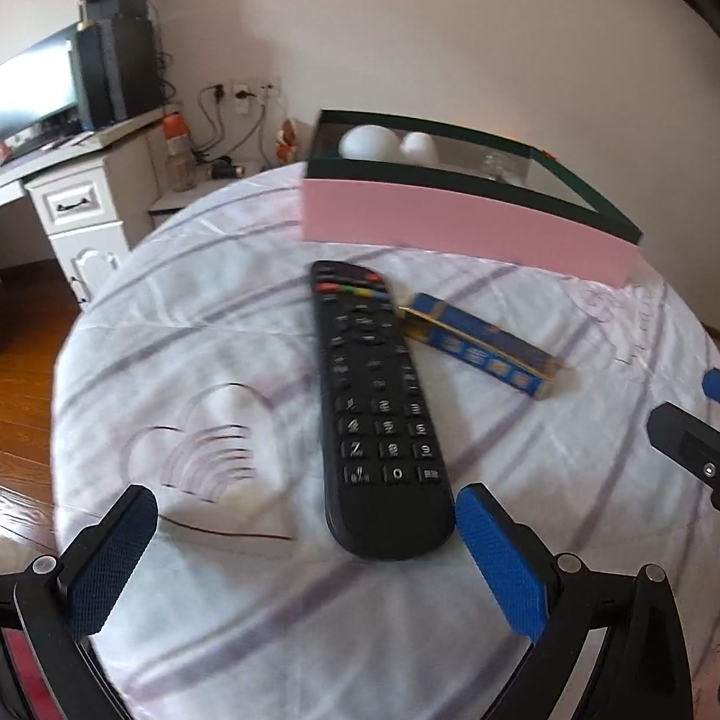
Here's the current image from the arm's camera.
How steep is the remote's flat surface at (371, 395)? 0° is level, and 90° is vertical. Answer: 5 deg
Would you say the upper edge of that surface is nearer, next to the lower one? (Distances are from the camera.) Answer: No
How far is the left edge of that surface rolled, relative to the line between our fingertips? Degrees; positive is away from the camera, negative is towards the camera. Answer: -4
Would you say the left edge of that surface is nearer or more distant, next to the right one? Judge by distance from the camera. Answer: Nearer
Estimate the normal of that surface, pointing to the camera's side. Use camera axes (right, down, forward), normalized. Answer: x=0.20, y=-0.68, z=-0.70
